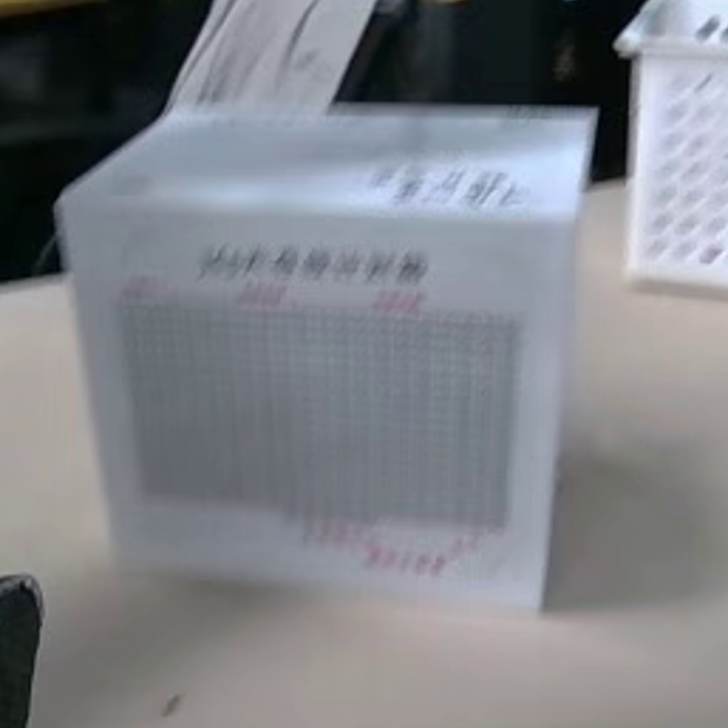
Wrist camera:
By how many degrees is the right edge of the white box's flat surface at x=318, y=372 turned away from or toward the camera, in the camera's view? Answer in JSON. {"direction": "toward", "degrees": 19}
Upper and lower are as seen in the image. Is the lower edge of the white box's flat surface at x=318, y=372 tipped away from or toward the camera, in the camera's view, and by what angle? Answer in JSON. {"direction": "away", "degrees": 19}
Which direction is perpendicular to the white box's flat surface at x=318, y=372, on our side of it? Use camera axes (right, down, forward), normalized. x=-0.28, y=0.30, z=-0.91
